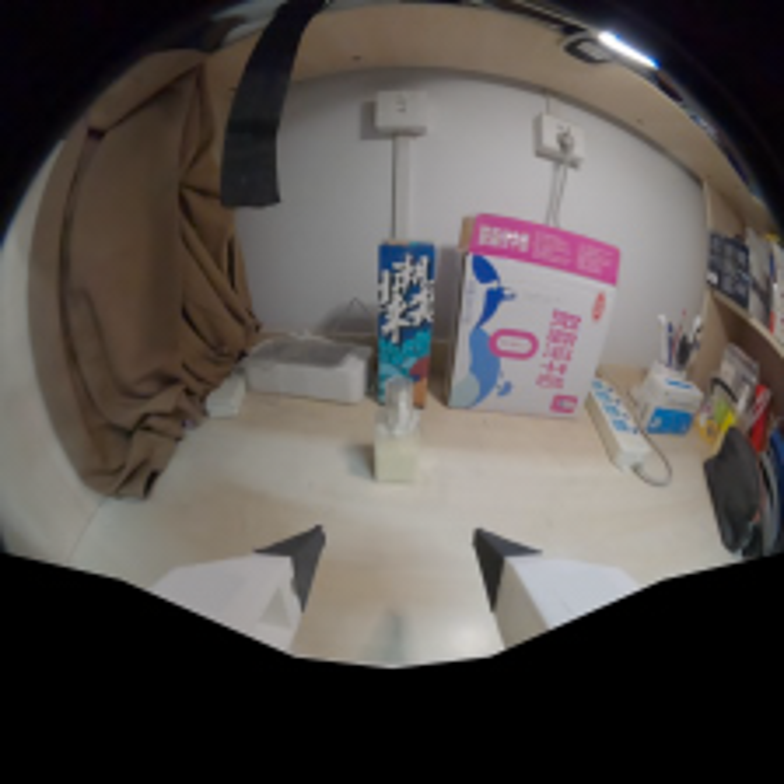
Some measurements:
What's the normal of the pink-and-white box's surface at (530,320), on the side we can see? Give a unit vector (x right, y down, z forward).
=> (-0.15, 0.51, -0.85)
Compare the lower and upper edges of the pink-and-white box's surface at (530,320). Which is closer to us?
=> the upper edge
